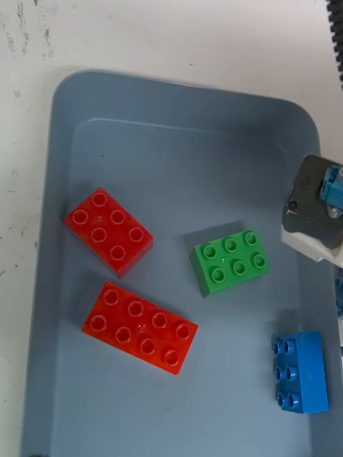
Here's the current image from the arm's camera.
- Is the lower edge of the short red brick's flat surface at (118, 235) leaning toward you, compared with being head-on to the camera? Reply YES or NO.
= YES
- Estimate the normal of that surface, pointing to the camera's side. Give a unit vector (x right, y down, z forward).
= x=0.12, y=-0.30, z=-0.95
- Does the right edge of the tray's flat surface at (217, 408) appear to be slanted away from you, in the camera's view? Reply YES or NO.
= YES
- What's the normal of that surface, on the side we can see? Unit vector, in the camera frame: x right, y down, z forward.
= x=0.12, y=-0.32, z=-0.94
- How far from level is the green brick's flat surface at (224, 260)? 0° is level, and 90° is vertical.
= 2°
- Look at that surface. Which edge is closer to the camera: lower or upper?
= the lower edge
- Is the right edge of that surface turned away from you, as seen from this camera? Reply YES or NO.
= YES
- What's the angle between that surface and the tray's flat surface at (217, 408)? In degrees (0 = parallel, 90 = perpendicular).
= 2°
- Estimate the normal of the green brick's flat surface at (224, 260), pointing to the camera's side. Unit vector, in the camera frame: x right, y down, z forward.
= x=0.15, y=-0.31, z=-0.94
